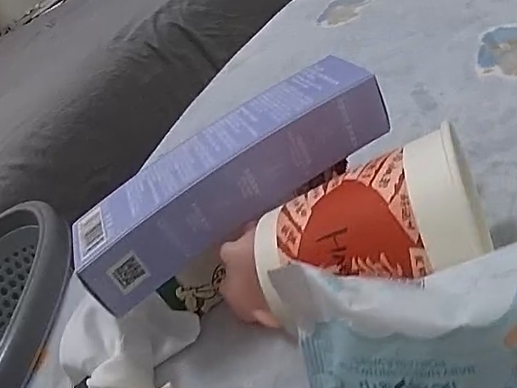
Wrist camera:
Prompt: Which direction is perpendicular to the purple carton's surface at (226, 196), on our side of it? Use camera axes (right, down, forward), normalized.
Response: x=0.34, y=0.38, z=-0.86

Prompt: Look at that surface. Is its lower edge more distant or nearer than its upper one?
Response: more distant

